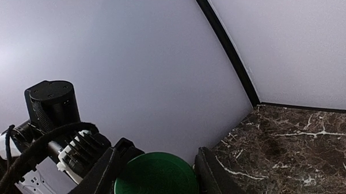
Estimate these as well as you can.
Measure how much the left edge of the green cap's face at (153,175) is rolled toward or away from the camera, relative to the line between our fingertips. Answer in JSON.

{"direction": "away", "degrees": 4}

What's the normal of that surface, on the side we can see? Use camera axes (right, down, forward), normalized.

x=-0.02, y=-0.42, z=-0.91

